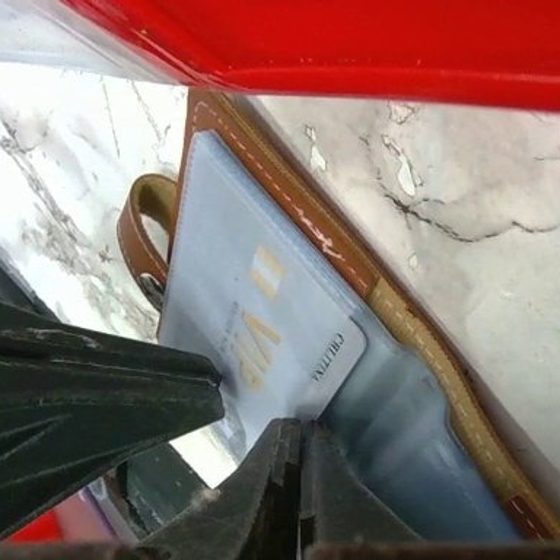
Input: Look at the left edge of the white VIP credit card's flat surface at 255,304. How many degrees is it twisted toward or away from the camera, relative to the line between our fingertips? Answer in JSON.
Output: {"direction": "away", "degrees": 46}
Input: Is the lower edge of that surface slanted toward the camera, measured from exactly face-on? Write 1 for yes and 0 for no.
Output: 0
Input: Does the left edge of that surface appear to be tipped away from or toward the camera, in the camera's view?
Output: away
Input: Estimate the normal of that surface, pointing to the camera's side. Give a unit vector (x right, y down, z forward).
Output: [-0.77, 0.32, -0.56]
